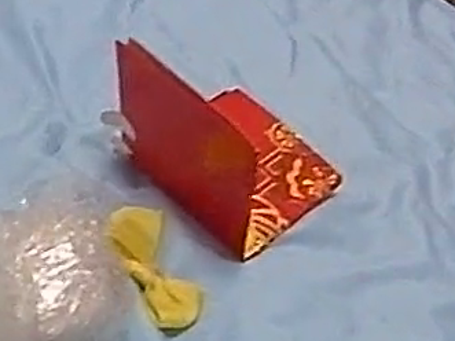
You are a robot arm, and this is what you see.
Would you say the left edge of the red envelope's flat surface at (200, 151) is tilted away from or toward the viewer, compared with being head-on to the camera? away
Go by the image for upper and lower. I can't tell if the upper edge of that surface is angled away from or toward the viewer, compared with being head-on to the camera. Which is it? toward
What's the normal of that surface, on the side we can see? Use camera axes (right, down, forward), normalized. [-0.68, 0.53, -0.50]
